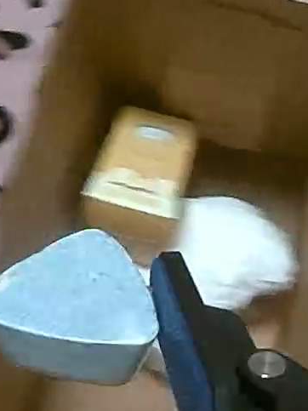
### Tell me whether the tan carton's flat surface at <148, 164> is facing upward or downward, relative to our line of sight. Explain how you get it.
Normal (right, down, forward): [0.23, -0.57, -0.79]
Result: Up.

